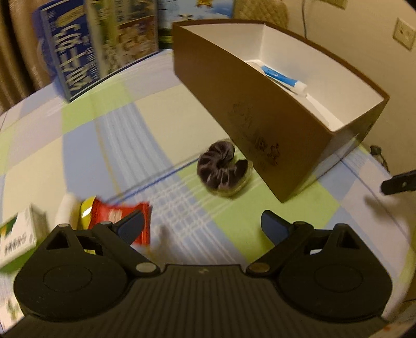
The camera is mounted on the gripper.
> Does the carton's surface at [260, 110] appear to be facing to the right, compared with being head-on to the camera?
no
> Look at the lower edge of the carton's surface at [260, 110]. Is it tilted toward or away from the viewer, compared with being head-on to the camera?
away
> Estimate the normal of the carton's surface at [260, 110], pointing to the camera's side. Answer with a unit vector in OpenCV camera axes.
x=-0.88, y=0.39, z=-0.29
